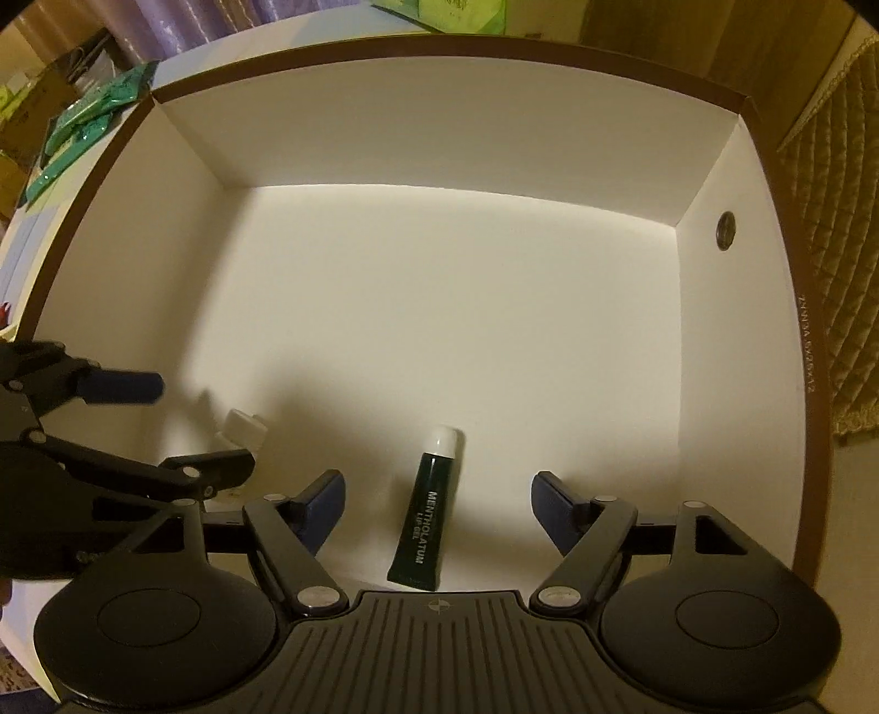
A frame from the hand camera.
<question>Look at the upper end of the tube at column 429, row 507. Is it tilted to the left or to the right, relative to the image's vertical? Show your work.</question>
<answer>Ends: upper column 449, row 427; lower column 409, row 587
Result: right</answer>
